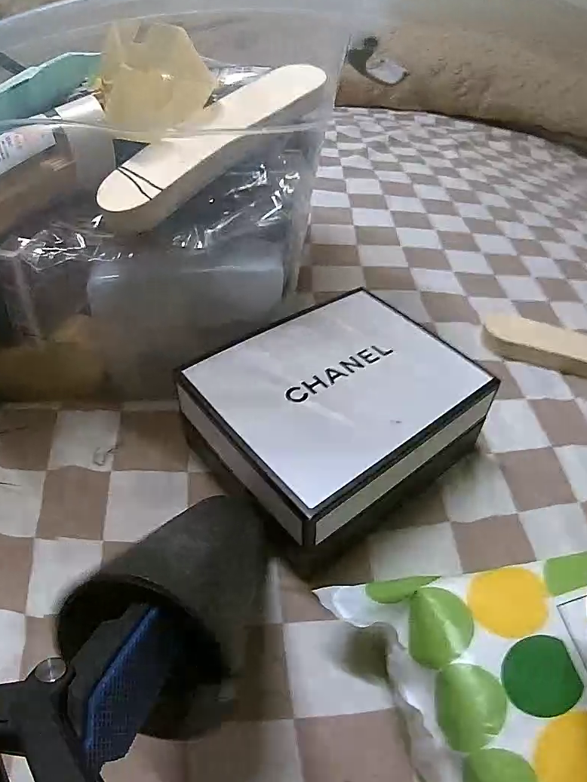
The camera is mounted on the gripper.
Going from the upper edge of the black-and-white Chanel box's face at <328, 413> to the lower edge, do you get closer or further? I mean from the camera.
Closer.
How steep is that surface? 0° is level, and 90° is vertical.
3 degrees.
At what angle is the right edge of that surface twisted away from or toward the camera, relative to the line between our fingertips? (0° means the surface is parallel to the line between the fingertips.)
Away from the camera by 7 degrees.
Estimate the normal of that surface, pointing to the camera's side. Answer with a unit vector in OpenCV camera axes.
(-0.03, -0.69, -0.73)
